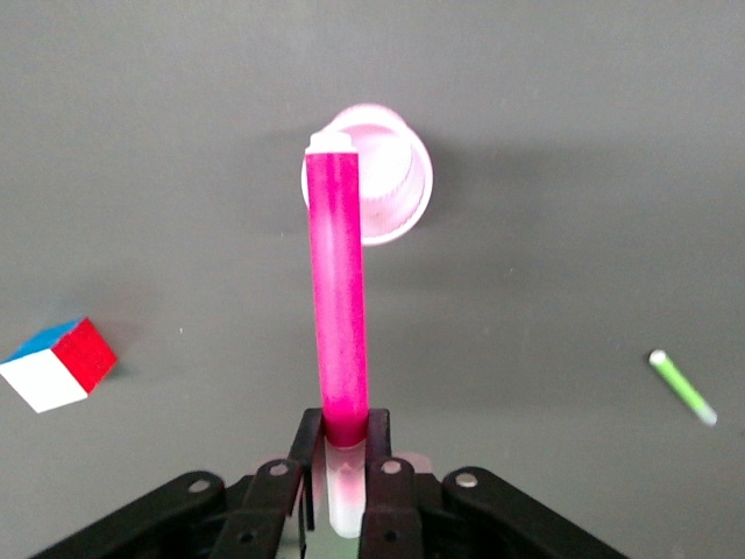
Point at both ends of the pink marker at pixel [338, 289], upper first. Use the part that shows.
[330, 131] and [347, 446]
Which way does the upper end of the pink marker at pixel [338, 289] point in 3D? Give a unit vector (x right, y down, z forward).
x=-0.04, y=-0.98, z=-0.20
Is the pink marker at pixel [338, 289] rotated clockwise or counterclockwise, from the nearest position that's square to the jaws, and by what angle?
1° CCW
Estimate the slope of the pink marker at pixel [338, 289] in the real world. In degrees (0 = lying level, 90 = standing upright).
14°
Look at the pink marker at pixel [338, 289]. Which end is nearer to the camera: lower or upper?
Upper
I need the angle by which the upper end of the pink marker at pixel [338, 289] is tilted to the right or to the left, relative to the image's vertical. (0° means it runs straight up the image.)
3° left
